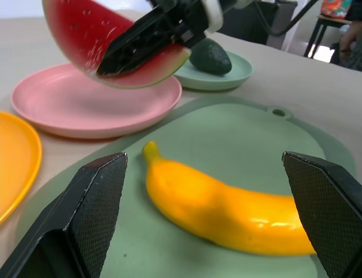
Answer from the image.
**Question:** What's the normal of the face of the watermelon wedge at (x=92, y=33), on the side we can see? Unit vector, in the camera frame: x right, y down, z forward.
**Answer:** (-0.09, 0.26, -0.96)

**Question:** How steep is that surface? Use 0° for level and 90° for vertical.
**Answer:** 70 degrees.

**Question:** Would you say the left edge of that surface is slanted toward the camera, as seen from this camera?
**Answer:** No.

